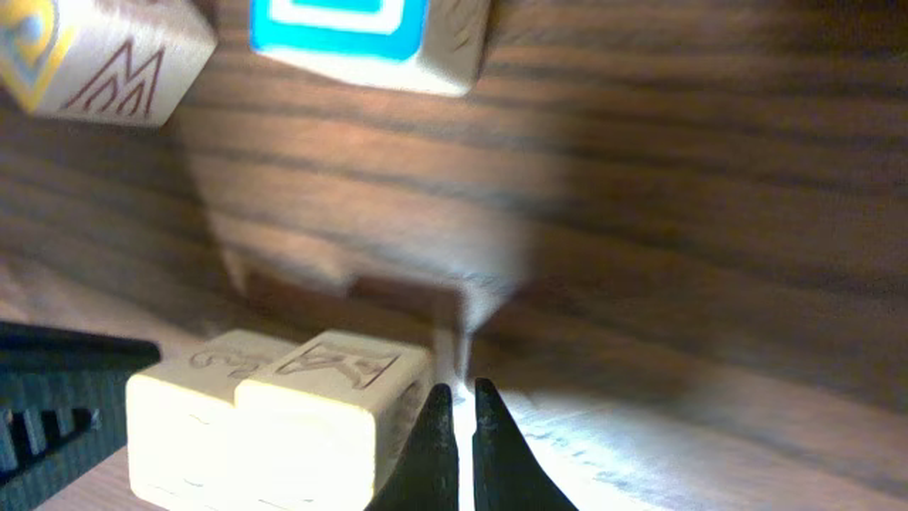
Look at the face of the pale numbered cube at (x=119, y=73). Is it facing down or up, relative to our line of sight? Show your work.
Normal (right, down, forward): x=0.64, y=0.77, z=-0.07
Result: down
